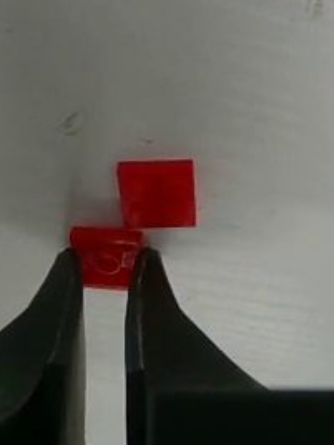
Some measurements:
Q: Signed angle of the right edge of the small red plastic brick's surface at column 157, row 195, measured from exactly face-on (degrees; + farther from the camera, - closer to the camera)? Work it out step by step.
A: Normal (right, down, forward): x=-0.04, y=0.61, z=-0.79
Result: -3
